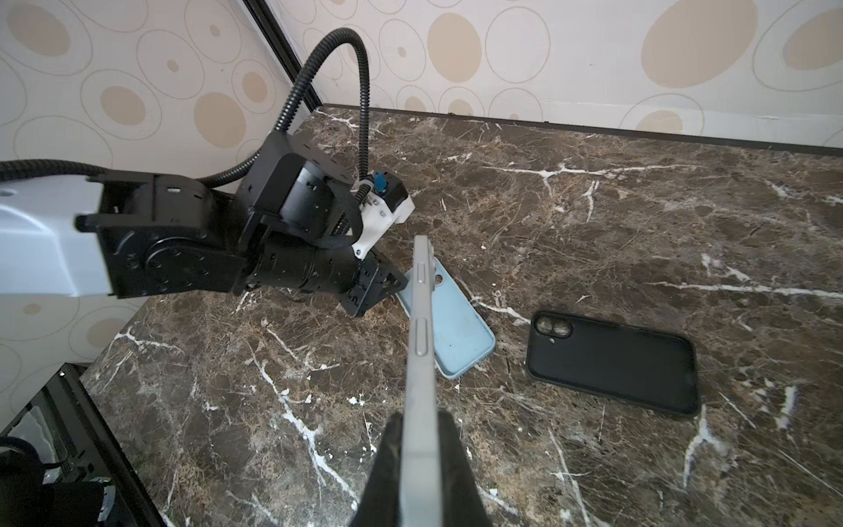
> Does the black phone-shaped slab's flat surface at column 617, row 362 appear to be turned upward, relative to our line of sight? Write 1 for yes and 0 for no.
1
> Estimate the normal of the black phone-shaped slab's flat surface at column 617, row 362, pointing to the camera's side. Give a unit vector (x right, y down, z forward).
x=-0.25, y=-0.52, z=-0.82
